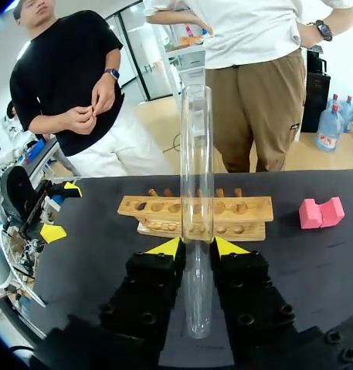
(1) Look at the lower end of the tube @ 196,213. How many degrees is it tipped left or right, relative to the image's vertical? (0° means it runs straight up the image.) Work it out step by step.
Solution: Ends: lower 199,338; upper 197,85
Result: right by 1 degree
